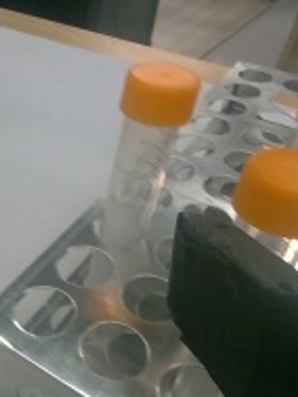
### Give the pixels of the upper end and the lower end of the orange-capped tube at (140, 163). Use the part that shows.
(167, 63) and (116, 255)

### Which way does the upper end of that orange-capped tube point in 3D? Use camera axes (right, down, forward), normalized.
[0.22, -0.78, -0.58]

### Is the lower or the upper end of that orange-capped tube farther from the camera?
lower

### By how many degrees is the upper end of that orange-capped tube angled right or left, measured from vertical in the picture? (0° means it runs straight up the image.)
15° right

